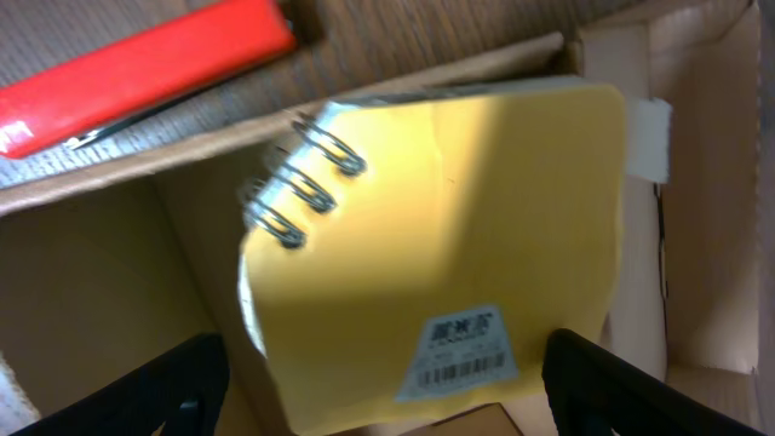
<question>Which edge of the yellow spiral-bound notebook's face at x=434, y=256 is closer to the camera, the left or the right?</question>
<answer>The left edge</answer>
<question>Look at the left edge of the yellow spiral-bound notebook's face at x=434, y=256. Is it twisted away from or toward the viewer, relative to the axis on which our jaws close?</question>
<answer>Toward the viewer</answer>
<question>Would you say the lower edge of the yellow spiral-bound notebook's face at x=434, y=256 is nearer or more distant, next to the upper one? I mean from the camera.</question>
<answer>More distant</answer>
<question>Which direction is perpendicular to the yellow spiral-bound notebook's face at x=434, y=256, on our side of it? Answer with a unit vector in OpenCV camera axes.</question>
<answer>x=0.18, y=0.30, z=-0.94</answer>
